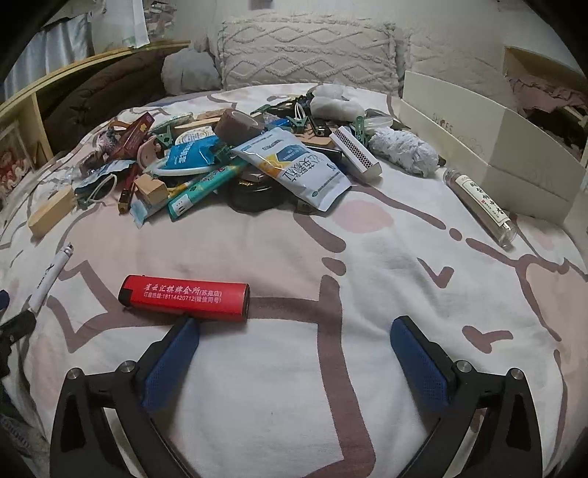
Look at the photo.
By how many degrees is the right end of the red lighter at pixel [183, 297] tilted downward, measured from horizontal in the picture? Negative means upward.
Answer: 7
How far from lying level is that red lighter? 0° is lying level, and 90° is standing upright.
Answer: 2 deg.
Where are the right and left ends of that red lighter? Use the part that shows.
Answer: [249, 304] and [119, 287]
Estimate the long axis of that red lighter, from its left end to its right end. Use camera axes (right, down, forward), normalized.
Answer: (1.00, 0.04, -0.02)
